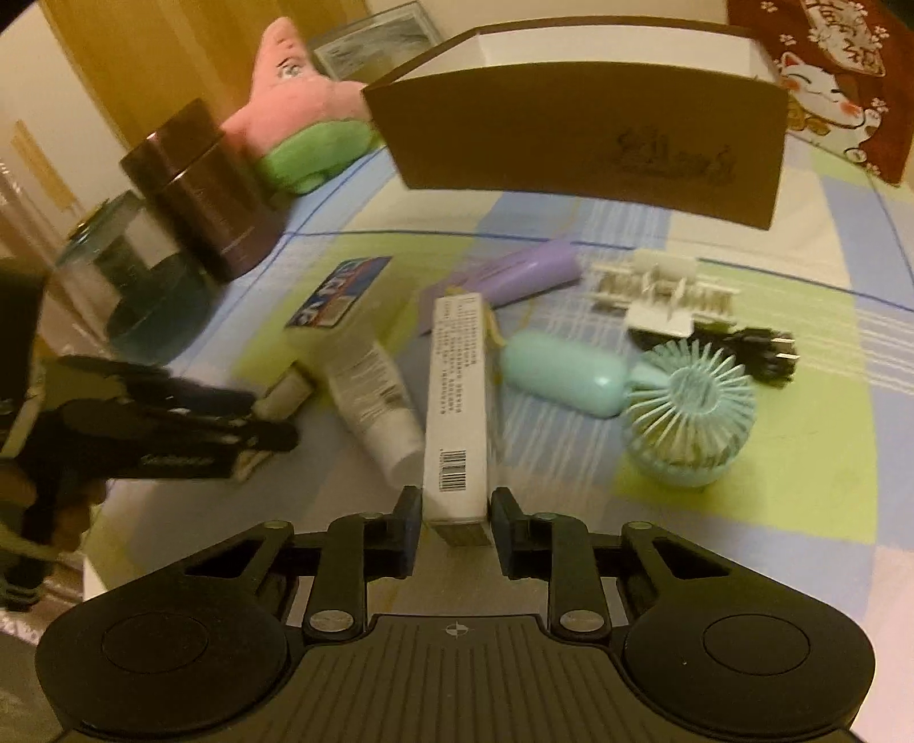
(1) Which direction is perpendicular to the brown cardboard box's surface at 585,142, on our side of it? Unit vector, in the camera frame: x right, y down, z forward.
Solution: x=-0.44, y=0.81, z=-0.39
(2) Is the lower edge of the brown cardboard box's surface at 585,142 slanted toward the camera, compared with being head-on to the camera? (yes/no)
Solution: No.
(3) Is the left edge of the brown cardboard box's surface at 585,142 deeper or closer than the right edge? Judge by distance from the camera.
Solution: Deeper.
